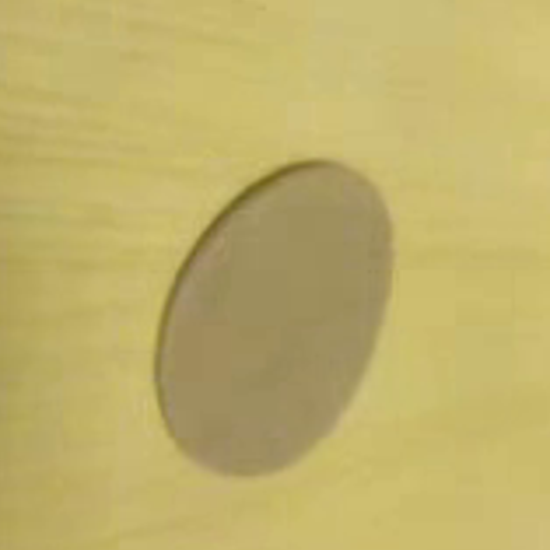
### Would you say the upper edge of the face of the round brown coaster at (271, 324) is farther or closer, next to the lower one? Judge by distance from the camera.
Closer

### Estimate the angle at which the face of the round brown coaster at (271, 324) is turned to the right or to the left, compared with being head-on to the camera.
47° right

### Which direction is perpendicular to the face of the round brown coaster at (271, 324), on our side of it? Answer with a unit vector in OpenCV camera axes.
x=0.69, y=0.30, z=-0.66

